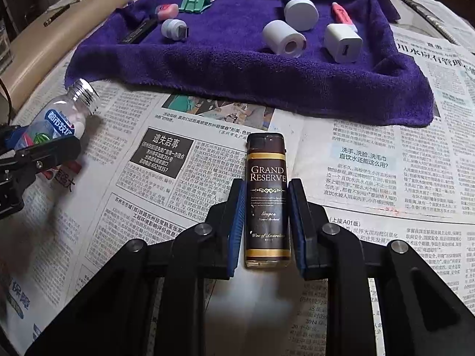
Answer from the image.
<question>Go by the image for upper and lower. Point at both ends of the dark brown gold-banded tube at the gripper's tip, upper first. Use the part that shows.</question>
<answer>(267, 132) and (267, 266)</answer>
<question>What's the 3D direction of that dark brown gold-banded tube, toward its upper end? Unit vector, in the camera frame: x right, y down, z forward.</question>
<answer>x=0.06, y=-0.93, z=0.37</answer>
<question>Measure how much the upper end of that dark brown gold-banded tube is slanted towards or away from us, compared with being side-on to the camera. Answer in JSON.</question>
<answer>{"direction": "away", "degrees": 18}</answer>
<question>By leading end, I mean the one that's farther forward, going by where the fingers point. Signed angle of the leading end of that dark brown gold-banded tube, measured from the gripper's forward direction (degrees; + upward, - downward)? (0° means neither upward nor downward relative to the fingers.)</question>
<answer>41</answer>
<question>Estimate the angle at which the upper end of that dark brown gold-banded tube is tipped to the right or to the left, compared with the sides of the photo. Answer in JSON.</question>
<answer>{"direction": "none", "degrees": 0}</answer>
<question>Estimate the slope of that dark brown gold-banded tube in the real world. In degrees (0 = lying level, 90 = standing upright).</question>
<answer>2 degrees</answer>
